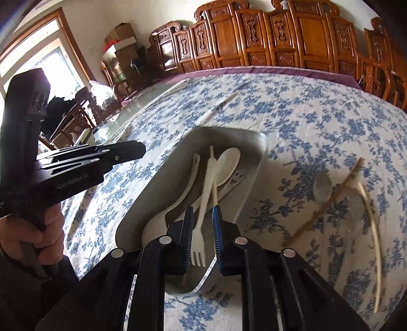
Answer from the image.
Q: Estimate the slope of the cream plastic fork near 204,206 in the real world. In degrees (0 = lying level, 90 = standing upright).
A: 2°
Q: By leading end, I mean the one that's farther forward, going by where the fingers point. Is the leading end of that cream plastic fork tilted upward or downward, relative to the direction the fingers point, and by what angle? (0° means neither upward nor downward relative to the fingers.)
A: up by 39°
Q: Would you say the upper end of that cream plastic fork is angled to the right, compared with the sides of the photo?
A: yes
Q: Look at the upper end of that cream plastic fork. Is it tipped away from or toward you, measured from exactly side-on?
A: away
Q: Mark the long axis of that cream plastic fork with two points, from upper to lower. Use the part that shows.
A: 215,146 and 192,265
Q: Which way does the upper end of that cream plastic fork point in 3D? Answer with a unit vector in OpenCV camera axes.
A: (0.17, -0.77, 0.61)
